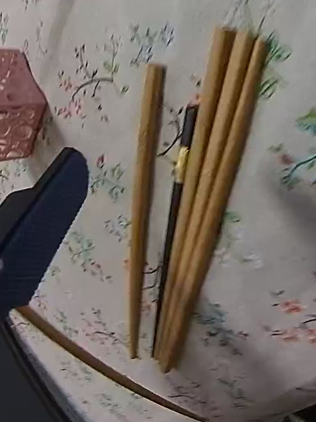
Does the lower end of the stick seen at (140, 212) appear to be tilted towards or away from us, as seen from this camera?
away
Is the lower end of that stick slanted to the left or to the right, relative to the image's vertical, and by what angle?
left by 4°
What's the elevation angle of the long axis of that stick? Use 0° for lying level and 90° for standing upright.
0°
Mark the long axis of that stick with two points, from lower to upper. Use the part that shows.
(134, 358) and (156, 64)
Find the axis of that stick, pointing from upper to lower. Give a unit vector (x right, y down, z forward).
(-0.10, 0.86, 0.51)
